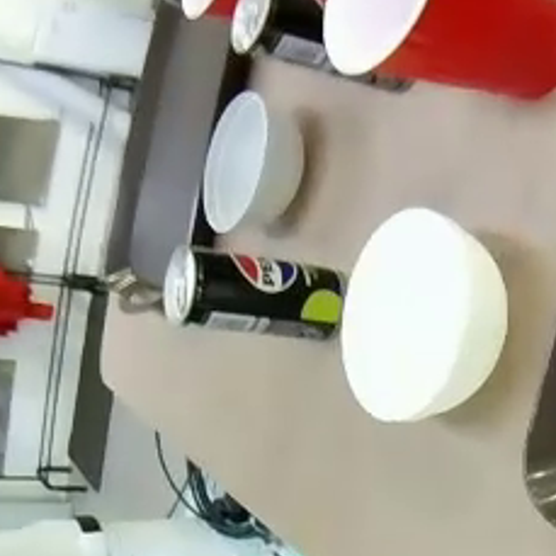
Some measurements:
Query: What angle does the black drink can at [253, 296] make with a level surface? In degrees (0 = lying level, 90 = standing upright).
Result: 87 deg
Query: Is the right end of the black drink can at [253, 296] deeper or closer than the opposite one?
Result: Deeper
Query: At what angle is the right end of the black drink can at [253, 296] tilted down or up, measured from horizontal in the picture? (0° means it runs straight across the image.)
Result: 7 deg down
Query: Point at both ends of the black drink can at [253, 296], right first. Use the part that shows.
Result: [341, 308] and [165, 285]
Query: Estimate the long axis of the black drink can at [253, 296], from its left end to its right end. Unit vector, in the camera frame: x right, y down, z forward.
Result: [0.91, 0.14, 0.40]
